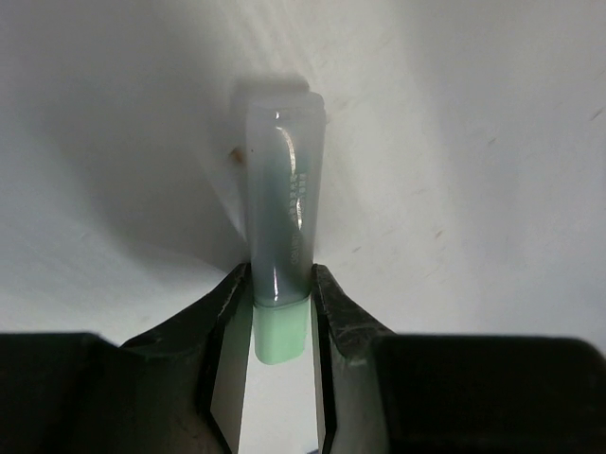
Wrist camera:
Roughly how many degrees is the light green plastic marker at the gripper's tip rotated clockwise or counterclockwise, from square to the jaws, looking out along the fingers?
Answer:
2 degrees clockwise.
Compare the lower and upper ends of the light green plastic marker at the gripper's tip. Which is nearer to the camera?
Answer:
The upper end.
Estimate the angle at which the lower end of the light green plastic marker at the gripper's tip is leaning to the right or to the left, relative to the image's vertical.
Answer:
1 degree to the left.
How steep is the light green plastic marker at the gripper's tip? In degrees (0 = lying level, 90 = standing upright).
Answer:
7 degrees.
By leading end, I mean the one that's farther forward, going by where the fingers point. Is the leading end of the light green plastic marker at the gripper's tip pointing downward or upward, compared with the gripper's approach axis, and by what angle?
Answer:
72 degrees upward.
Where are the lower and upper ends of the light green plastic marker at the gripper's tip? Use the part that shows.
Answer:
280,364 and 285,91
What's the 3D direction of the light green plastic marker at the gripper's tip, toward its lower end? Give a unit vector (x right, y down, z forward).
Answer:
x=-0.04, y=0.85, z=0.53
